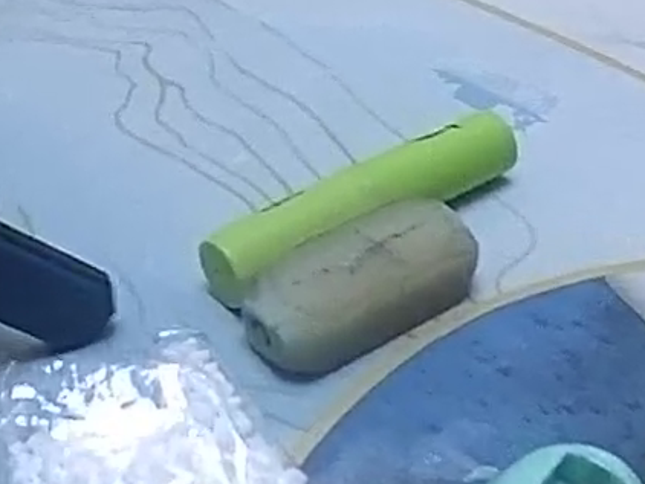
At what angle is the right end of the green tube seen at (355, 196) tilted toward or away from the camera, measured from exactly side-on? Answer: 32° away
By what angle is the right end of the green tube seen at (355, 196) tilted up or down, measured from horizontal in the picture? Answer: 22° up
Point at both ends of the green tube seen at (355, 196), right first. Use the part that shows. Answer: (514, 135) and (198, 264)
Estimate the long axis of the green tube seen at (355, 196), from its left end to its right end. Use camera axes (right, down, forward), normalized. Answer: (0.80, -0.35, 0.48)
